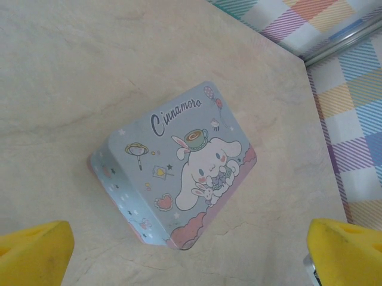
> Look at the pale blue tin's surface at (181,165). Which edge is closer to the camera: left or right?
the left edge
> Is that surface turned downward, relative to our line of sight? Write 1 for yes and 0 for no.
0
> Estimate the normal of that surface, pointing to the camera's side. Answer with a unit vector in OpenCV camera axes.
[0.61, -0.28, -0.74]
